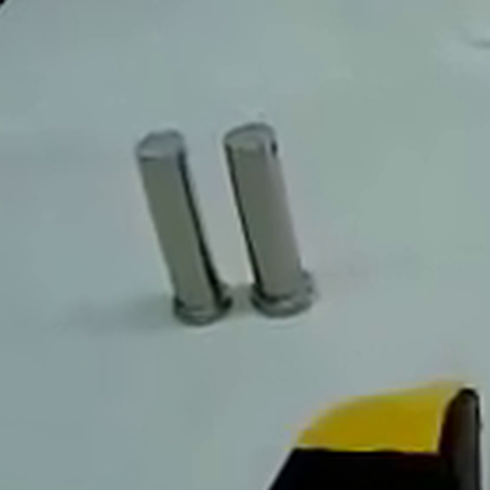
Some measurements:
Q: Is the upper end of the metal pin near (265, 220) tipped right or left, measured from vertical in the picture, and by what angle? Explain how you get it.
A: Ends: upper (247, 124); lower (290, 314)
Result: 13 degrees left
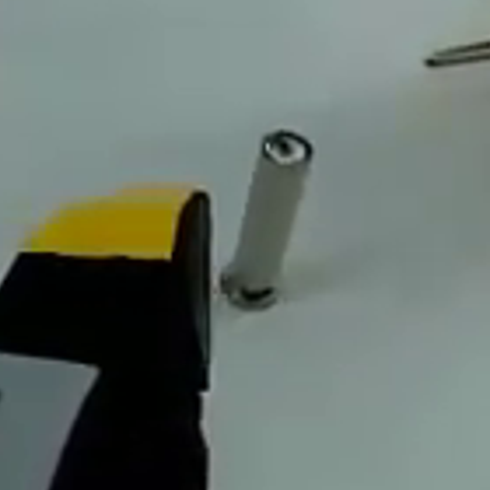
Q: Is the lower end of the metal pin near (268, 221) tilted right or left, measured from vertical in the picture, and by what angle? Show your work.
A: Ends: lower (244, 308); upper (292, 132)
Result: 15 degrees left
